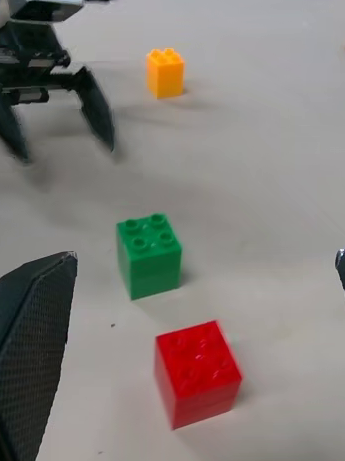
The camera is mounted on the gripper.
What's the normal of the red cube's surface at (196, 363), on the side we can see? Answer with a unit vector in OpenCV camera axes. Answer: [-0.04, -0.68, -0.73]
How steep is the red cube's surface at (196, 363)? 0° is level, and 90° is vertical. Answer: 6°.
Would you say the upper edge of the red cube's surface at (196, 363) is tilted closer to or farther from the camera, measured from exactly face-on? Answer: Farther from the camera.
